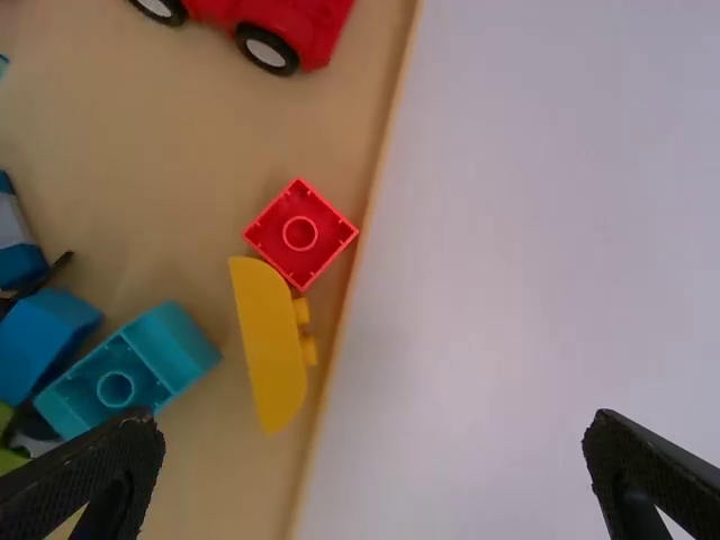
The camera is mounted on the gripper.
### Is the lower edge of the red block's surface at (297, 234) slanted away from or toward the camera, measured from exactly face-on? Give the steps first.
Normal (right, down, forward): x=0.15, y=-0.11, z=-0.98
Result: Toward the camera.

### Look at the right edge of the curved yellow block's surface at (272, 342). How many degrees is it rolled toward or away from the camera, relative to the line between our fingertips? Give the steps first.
Normal (right, down, forward): x=0.12, y=-0.03, z=-0.99
Line between the fingertips: x=1.00, y=-0.01, z=-0.03
Result: Away from the camera by 9°.

